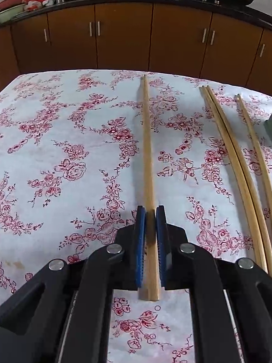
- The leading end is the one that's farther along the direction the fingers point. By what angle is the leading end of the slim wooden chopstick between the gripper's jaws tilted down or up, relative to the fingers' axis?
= 37 degrees up
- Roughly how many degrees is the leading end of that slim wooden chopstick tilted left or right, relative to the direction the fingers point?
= 2 degrees left
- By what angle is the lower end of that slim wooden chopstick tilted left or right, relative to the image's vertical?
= 2 degrees right
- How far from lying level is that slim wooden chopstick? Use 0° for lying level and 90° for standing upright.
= 0 degrees
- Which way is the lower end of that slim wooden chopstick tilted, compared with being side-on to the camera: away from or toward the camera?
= Toward the camera
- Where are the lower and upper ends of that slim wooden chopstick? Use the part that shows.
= (x=153, y=301) and (x=145, y=74)
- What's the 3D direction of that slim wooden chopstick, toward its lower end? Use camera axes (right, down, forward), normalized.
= [-0.01, 0.84, -0.54]
